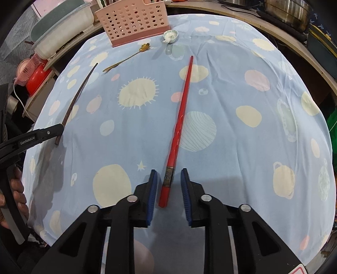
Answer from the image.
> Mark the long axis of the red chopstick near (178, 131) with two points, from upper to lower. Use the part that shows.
(192, 55) and (162, 207)
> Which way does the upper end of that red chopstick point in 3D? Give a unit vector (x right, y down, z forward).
[0.20, -0.88, 0.42]
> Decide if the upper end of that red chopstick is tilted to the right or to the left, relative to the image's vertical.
right
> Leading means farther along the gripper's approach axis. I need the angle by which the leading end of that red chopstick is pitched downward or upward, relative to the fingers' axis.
up by 52 deg
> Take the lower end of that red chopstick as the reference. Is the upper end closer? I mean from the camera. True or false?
false
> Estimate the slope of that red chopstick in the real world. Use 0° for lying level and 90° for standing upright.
2 deg
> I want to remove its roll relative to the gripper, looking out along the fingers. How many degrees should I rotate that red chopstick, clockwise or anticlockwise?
turn it anticlockwise by 14 deg
